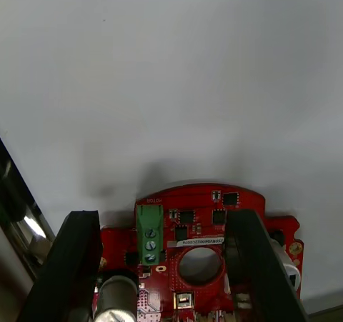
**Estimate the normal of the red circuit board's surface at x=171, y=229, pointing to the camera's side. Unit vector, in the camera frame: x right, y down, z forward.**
(0.10, 0.38, -0.92)

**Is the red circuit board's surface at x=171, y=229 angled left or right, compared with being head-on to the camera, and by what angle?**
right by 7°

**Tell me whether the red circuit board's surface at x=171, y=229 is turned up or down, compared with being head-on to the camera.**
down

